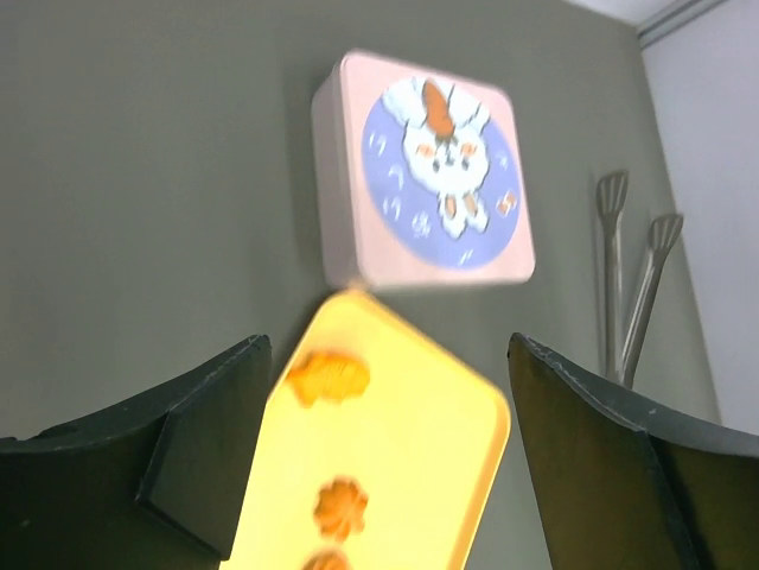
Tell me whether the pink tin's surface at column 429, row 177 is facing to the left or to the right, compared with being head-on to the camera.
To the right.
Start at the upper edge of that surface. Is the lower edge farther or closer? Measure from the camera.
Closer.
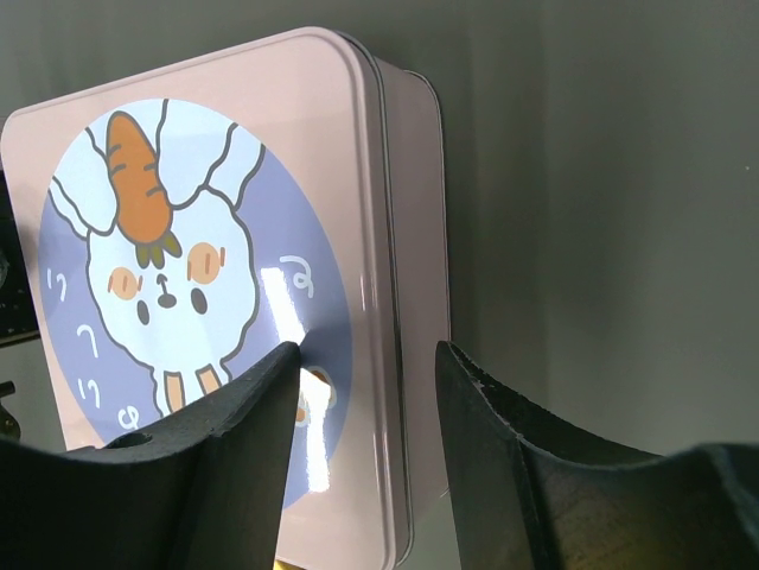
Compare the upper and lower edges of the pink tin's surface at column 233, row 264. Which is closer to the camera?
The upper edge.
